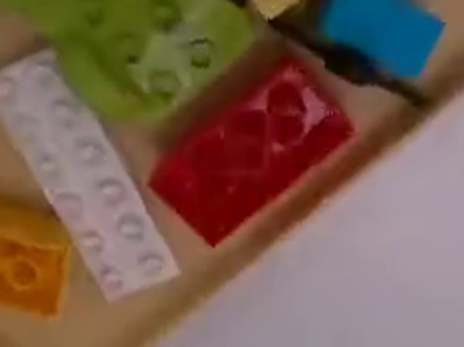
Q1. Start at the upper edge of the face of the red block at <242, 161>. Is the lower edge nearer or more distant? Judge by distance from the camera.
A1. More distant.

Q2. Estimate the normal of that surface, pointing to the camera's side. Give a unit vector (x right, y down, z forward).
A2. (0.00, 0.46, -0.89)

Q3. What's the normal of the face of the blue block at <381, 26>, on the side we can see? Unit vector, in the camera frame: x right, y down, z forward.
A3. (-0.03, 0.31, -0.95)

